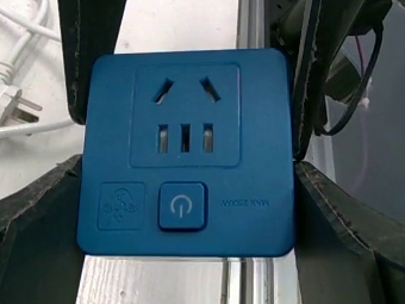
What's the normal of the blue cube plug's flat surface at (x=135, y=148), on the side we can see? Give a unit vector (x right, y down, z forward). x=-0.11, y=-0.26, z=-0.96
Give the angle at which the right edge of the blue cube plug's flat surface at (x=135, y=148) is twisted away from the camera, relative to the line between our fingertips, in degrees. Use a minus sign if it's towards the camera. -5
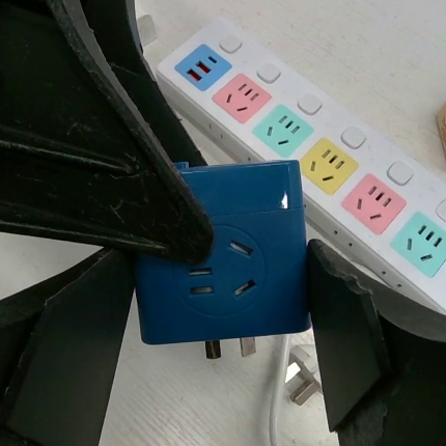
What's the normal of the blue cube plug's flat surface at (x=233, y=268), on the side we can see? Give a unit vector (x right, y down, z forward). x=-0.05, y=0.15, z=-0.99
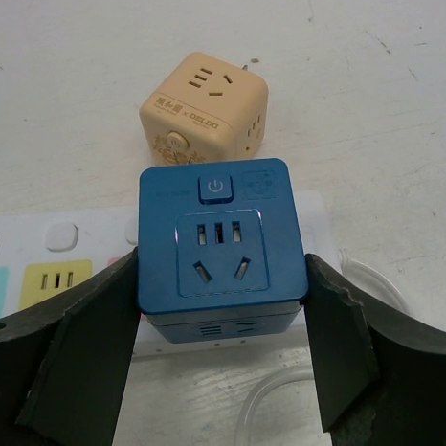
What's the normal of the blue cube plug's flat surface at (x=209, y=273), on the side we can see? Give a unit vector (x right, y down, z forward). x=0.00, y=-0.44, z=-0.90
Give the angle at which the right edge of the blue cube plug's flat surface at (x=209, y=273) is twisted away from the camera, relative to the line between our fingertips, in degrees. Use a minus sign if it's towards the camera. 2
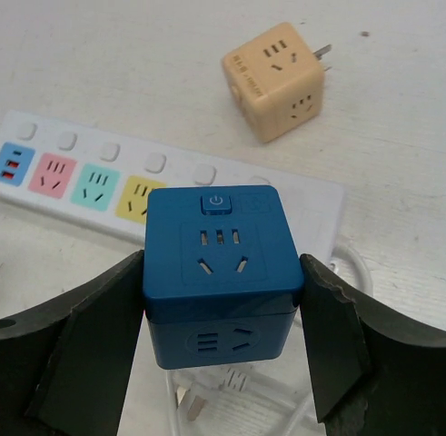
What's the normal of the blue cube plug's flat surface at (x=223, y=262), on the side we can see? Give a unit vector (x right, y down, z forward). x=0.04, y=-0.68, z=-0.73
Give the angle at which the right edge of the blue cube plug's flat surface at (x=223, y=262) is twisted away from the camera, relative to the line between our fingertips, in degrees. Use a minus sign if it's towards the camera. 4
